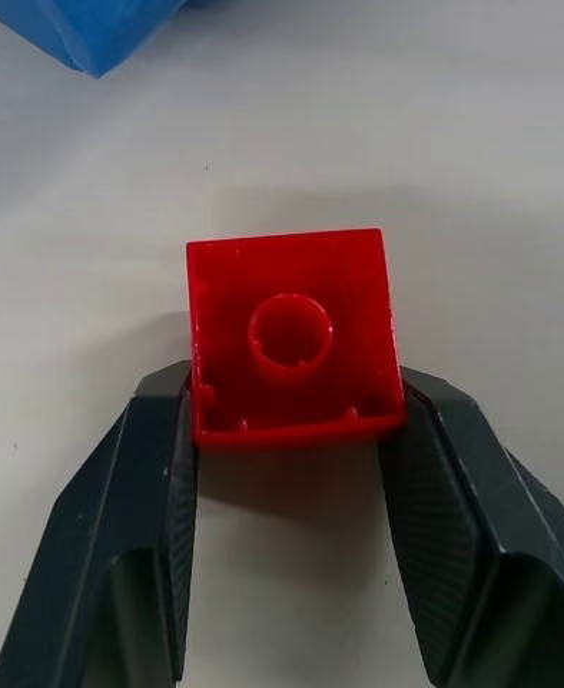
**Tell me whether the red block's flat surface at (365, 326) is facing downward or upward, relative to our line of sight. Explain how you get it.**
Normal (right, down, forward): [-0.06, -0.18, -0.98]
Result: Upward.

